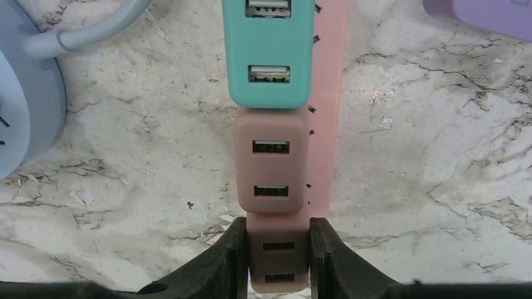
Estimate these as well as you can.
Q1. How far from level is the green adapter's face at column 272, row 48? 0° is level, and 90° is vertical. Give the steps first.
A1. Normal (right, down, forward): x=-0.05, y=0.45, z=-0.89
Up: x=-0.06, y=0.44, z=-0.89
Result: 0°

